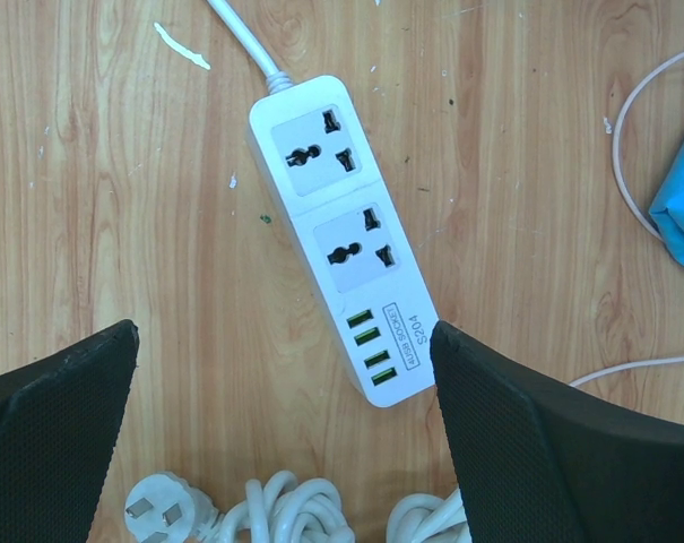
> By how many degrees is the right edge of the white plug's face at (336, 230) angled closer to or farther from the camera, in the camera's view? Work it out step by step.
Normal (right, down, forward): [0.23, 0.06, -0.97]
Result: farther by 13°
